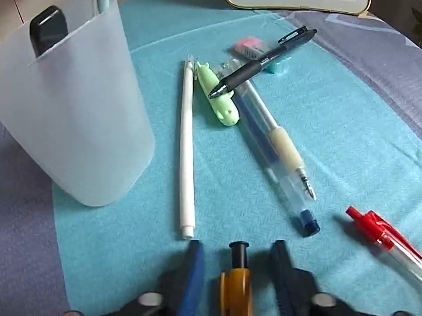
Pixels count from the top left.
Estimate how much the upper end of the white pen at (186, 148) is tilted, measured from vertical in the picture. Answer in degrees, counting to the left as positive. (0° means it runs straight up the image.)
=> 0
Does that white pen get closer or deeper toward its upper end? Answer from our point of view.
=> deeper
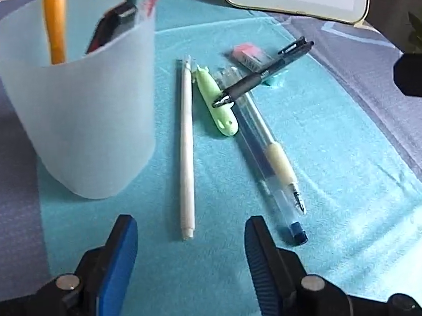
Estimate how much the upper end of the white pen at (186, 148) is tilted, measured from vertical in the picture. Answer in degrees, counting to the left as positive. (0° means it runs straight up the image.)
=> 0
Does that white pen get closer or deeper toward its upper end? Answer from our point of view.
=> deeper
